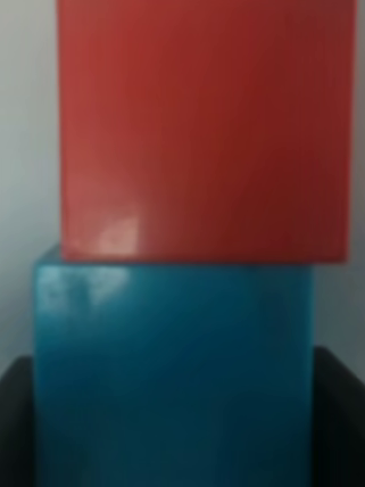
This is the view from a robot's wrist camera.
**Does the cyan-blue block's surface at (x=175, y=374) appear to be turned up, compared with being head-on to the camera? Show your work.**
Normal (right, down, forward): [0.02, 0.20, -0.98]
Result: No

